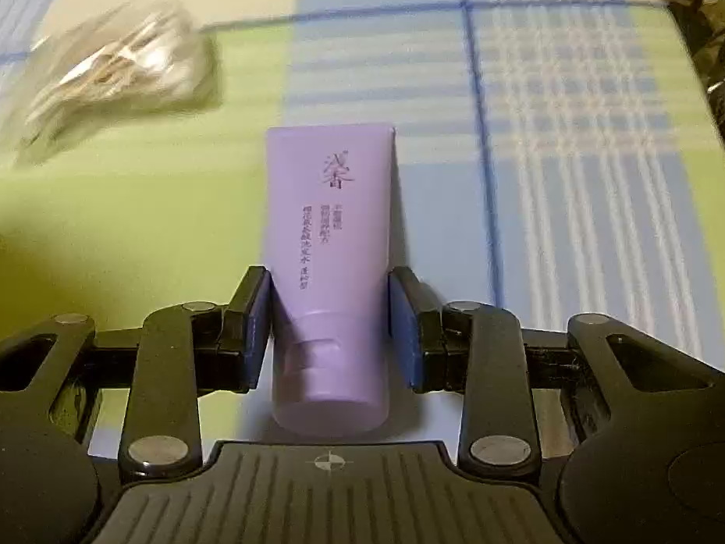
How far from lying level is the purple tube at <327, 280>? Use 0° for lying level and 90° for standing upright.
1°
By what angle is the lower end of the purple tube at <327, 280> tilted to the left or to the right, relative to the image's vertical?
0°
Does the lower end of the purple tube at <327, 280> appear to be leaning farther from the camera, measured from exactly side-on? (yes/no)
no
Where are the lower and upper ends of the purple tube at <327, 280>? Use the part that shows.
<327, 436> and <328, 123>
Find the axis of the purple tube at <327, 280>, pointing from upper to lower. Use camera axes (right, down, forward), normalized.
(0.02, 0.92, -0.39)
